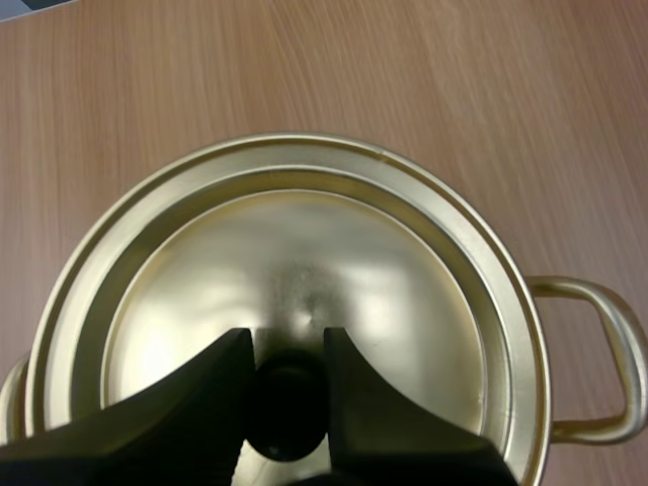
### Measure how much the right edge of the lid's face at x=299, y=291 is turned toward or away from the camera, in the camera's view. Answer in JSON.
{"direction": "toward", "degrees": 7}

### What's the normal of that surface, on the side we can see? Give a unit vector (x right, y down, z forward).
[-0.05, -0.15, -0.99]

